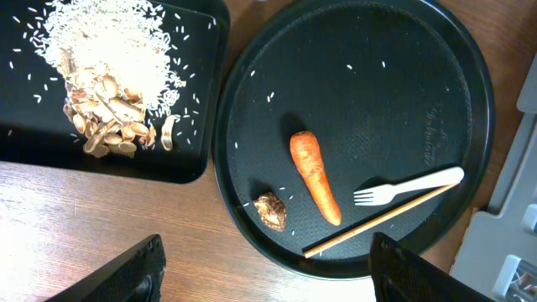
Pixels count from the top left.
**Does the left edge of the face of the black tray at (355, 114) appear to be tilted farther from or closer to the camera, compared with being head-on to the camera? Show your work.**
Normal (right, down, forward): (0.17, 0.18, -0.97)
Result: closer

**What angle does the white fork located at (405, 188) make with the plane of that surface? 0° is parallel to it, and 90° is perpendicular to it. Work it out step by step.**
Ends: left (354, 201); right (464, 172)
Axis, right to left (right, down, forward): (-0.97, 0.21, -0.15)
Other normal: (0.17, 0.18, -0.97)
Result: 1°

